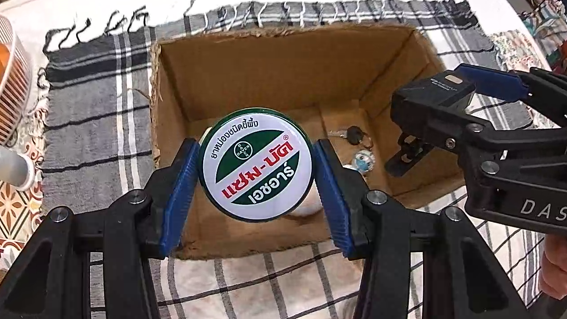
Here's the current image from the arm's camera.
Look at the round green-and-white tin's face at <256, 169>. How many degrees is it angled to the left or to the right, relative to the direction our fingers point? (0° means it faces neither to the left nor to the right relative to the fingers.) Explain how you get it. Normal (right, down, forward): [0.12, 0.10, -0.99]
Fingers: [-0.10, -0.54, 0.84]
Result: 0 degrees
